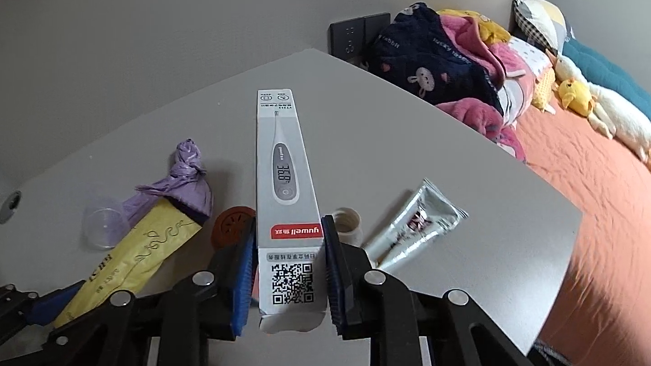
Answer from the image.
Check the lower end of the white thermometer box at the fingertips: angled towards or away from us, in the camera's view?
towards us
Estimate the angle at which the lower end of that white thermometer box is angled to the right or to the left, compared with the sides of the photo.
to the right by 5 degrees
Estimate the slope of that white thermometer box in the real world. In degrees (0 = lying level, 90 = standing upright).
3 degrees
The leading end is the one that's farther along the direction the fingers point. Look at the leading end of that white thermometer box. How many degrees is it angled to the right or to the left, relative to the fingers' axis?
to the left by 5 degrees
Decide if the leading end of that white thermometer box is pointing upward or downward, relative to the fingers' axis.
upward
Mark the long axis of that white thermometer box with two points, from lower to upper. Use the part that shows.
(299, 331) and (276, 89)
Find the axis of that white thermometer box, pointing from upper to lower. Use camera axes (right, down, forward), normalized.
[0.17, 0.71, -0.69]
